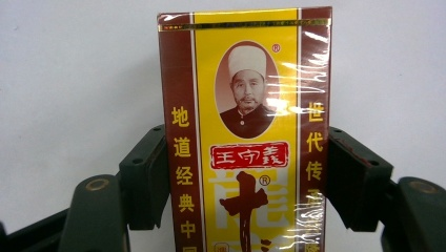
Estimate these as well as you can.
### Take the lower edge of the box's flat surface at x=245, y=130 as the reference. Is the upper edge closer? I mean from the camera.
Yes

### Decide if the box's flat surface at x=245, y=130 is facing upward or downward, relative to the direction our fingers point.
Upward

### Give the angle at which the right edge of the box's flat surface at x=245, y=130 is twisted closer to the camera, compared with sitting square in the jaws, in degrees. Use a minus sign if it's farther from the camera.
-1

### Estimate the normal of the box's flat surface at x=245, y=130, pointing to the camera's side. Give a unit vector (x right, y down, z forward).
(0.01, 0.15, -0.99)

